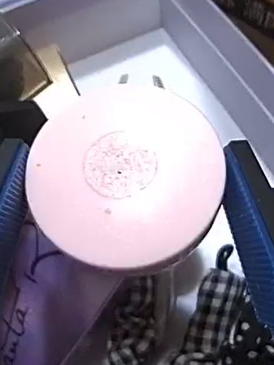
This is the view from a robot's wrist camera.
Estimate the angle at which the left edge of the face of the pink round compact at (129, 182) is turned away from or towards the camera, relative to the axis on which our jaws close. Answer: 7 degrees away
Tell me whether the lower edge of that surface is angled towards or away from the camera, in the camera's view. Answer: towards
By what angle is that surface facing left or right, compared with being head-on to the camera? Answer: 7 degrees left
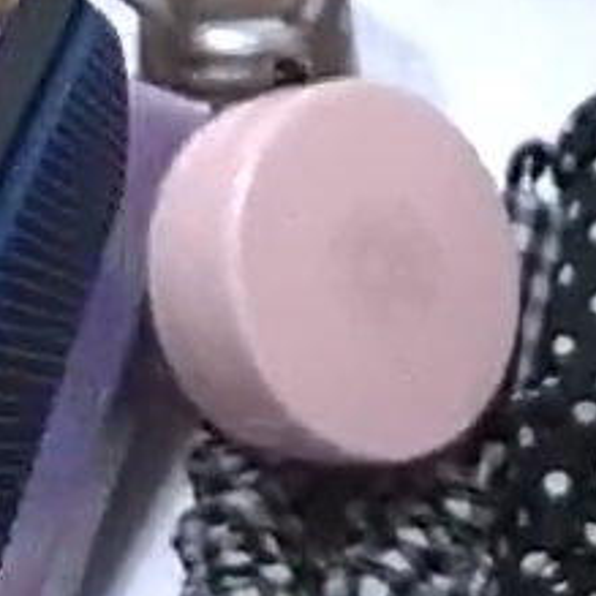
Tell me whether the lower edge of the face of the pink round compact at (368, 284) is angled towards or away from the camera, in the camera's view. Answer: towards
